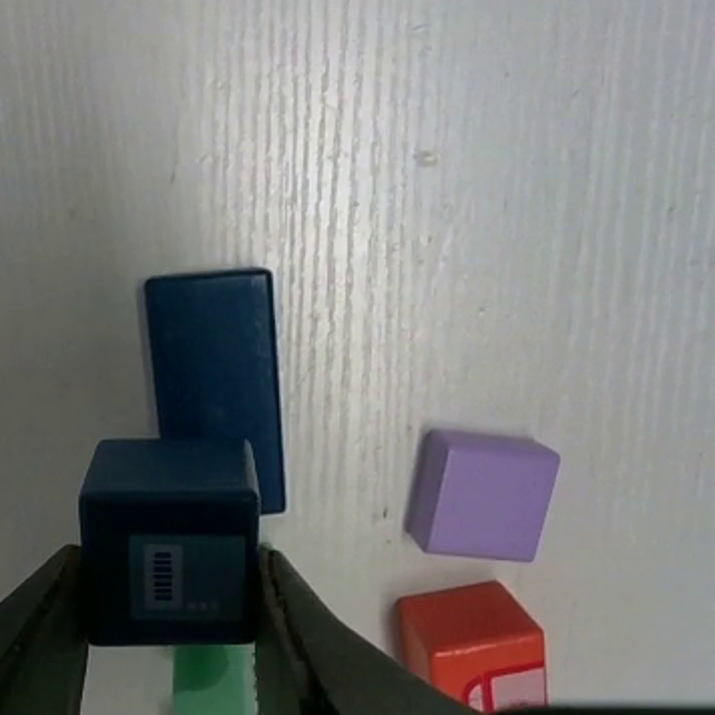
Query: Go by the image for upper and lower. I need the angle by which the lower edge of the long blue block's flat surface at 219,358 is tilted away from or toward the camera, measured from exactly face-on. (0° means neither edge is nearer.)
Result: 8 deg away from the camera
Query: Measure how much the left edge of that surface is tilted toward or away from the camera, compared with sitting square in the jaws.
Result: 1 deg toward the camera
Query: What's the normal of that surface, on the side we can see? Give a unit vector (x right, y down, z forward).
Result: x=0.20, y=0.14, z=-0.97
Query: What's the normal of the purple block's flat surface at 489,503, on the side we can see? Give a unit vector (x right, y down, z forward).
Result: x=0.21, y=0.12, z=-0.97
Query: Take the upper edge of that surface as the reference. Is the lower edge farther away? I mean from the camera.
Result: yes
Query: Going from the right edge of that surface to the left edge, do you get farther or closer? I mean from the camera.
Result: closer
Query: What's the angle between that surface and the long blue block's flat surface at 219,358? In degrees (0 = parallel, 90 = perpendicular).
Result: 1 deg
